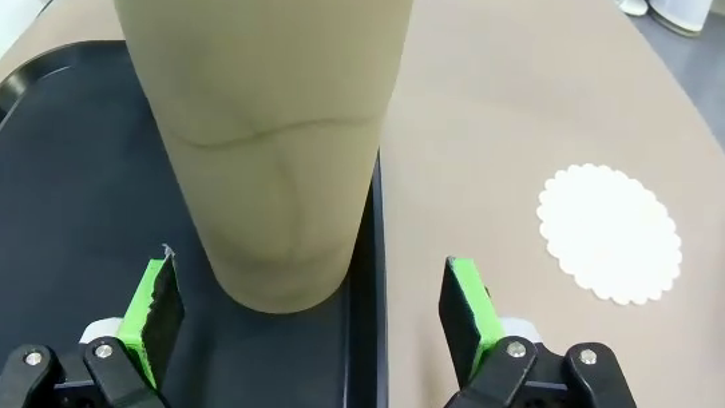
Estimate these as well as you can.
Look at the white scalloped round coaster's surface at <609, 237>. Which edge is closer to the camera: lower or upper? the lower edge
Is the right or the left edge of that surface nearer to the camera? the left edge
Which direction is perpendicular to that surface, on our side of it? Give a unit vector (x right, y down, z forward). x=0.09, y=-0.63, z=-0.77
